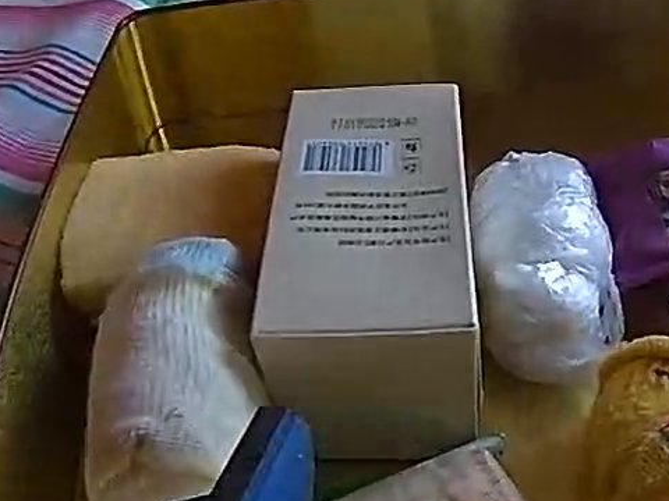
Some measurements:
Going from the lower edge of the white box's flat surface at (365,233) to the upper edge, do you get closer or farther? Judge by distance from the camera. Farther.
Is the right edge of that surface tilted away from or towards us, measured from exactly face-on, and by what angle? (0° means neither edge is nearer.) Towards by 7°.
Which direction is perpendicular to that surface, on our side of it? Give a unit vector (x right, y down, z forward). [-0.10, -0.72, -0.69]
